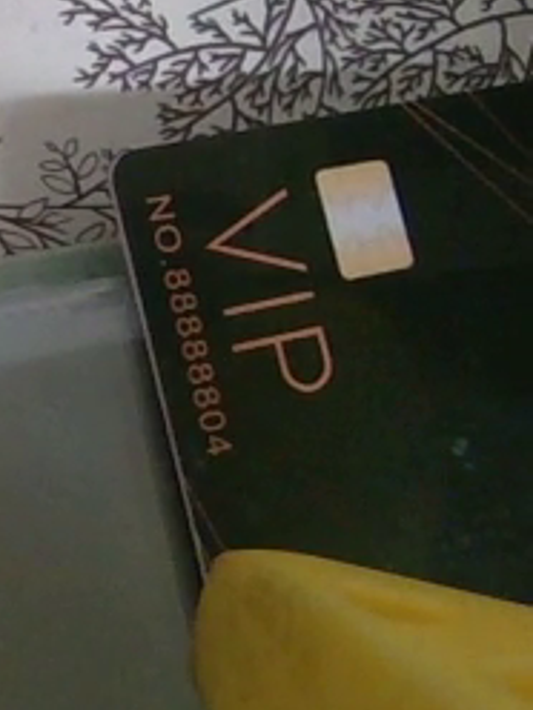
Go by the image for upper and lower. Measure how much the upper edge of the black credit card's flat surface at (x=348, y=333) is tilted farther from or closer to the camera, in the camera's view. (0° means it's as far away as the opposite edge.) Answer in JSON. {"direction": "farther", "degrees": 4}
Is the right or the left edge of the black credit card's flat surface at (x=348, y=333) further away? Right
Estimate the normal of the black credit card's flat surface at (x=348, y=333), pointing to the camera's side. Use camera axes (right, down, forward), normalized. x=0.55, y=-0.04, z=-0.84
